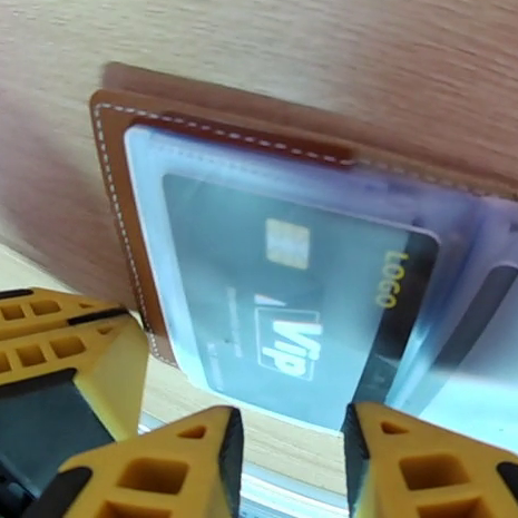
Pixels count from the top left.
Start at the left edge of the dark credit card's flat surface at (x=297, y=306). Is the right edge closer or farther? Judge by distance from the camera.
Closer

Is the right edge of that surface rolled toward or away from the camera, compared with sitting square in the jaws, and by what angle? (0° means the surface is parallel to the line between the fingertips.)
Toward the camera by 22 degrees

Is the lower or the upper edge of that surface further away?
The lower edge

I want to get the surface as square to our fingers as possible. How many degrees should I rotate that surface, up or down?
Turn it up by 7 degrees

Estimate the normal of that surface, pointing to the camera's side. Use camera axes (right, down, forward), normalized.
x=-0.41, y=0.63, z=-0.66

